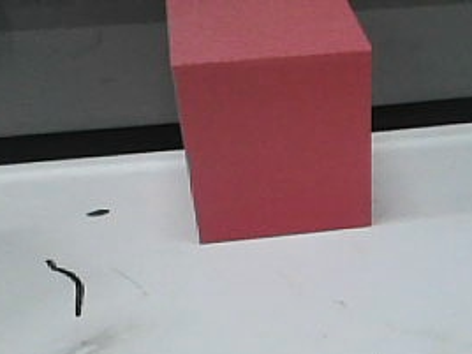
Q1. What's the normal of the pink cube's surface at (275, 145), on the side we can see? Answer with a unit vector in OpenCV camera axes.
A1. x=0.06, y=0.48, z=-0.87

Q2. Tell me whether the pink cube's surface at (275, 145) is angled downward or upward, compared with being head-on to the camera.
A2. downward

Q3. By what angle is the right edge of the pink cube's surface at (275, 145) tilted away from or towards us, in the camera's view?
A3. away from us by 6 degrees

